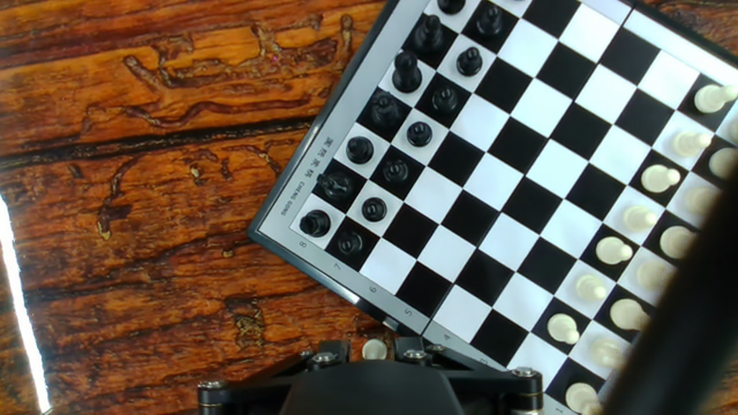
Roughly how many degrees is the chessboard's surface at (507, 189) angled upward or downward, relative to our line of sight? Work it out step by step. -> Normal (right, down, forward): (-0.10, -0.01, -1.00)
Result: Up by 2°
